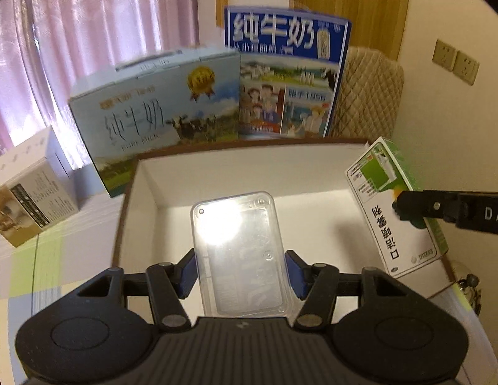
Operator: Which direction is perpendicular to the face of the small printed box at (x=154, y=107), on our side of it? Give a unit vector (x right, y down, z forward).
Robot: x=0.54, y=0.64, z=-0.55
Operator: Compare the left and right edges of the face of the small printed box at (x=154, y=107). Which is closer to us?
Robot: The left edge.
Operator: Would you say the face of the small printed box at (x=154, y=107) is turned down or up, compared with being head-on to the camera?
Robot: Down.
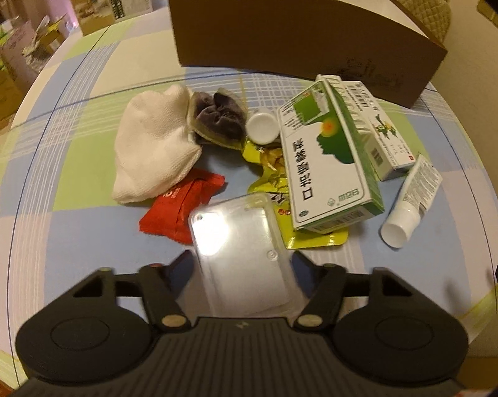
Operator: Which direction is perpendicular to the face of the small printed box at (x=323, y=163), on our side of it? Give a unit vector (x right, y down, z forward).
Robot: x=-0.71, y=-0.29, z=-0.64
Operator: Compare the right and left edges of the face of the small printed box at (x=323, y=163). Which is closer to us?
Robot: The right edge.
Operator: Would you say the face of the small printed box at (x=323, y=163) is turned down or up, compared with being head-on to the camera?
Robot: Up.
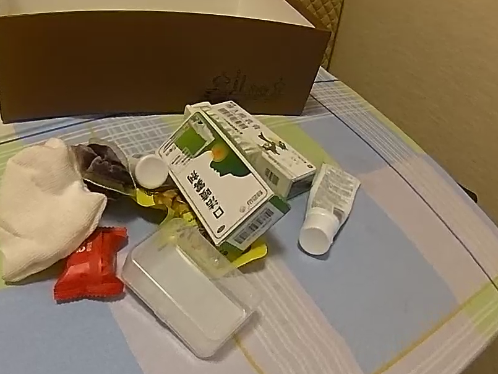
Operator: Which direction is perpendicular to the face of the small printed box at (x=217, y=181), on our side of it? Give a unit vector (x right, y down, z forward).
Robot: x=-0.47, y=-0.37, z=-0.80
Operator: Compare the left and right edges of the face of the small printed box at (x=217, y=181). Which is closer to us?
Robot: The right edge.
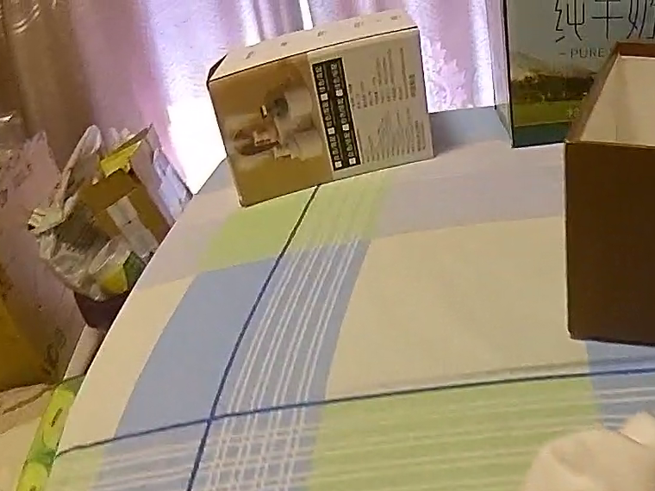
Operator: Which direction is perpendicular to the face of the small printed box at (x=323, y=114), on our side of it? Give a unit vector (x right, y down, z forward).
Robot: x=0.04, y=0.47, z=-0.88
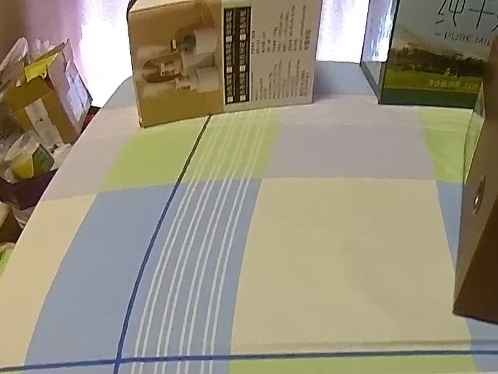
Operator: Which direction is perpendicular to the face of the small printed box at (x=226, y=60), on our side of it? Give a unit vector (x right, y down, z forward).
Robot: x=0.12, y=0.58, z=-0.80
